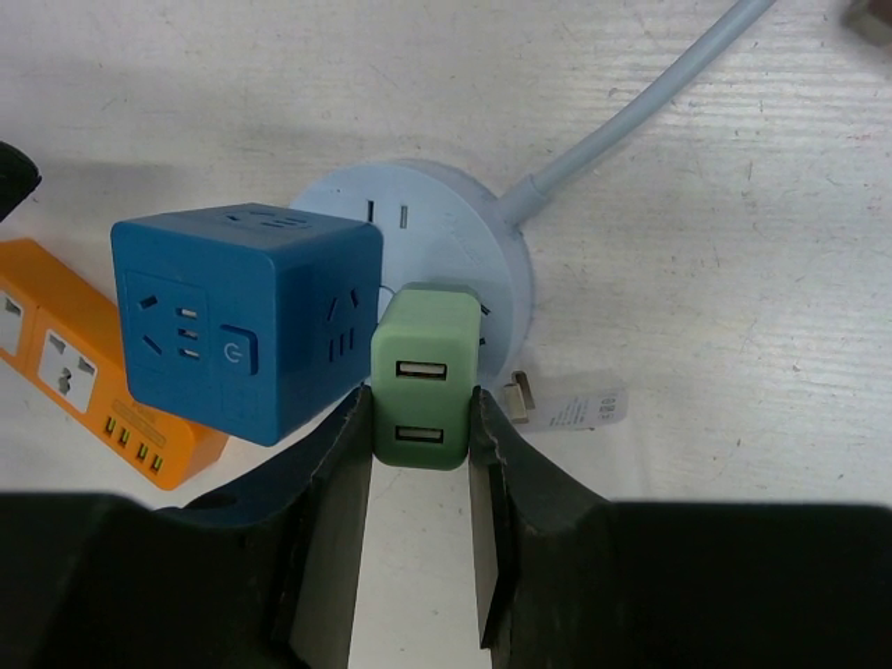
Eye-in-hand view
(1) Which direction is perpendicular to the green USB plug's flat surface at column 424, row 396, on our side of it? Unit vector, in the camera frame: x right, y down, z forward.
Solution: [-0.07, 0.32, -0.95]
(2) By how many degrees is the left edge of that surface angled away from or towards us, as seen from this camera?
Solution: 7° away
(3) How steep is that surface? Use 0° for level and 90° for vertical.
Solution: 16°
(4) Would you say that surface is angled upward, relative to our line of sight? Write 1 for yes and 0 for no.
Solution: 0
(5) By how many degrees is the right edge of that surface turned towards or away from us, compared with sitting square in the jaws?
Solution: 4° towards
